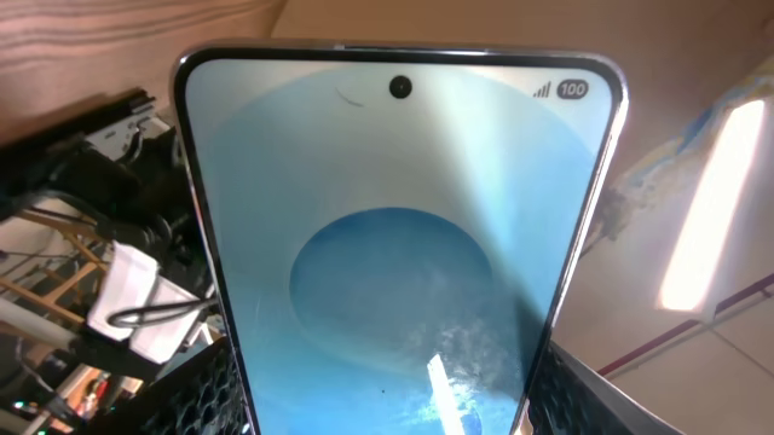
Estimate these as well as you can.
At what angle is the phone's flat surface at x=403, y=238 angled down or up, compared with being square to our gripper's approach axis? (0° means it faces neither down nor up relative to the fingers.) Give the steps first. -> Normal (right, down, forward): x=-0.01, y=0.45, z=-0.89
Fingers: x=0.00, y=-0.44, z=0.90
Result: Down by 1°.
